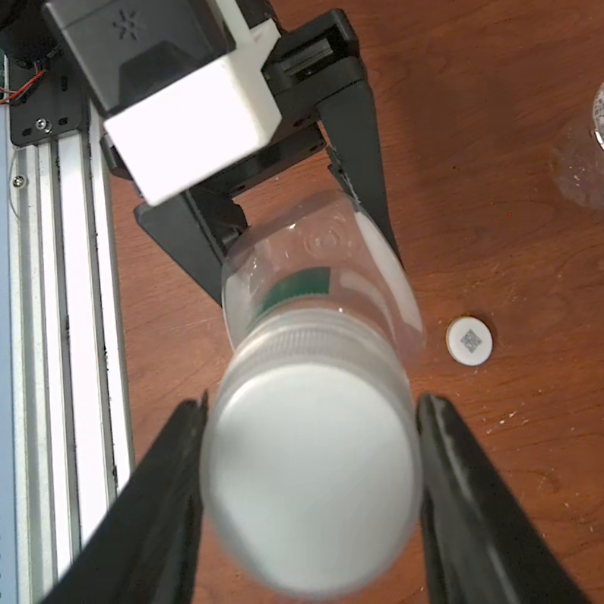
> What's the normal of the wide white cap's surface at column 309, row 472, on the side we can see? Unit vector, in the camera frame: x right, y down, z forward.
x=-0.07, y=0.24, z=-0.97
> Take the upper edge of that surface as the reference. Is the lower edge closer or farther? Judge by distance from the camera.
farther
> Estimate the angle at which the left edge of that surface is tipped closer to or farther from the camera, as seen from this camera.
4 deg farther from the camera
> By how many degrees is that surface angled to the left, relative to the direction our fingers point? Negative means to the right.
3
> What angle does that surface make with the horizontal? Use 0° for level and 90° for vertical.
15 deg
